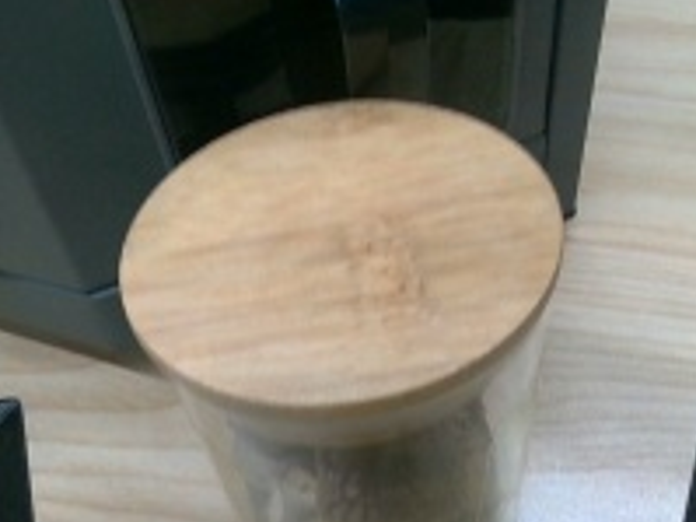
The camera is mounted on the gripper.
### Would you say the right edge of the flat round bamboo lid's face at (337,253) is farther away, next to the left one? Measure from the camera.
No

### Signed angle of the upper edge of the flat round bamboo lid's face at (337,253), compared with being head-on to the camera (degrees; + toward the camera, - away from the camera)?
-47

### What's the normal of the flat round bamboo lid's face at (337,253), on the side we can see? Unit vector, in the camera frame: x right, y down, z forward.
(-0.11, -0.71, -0.69)

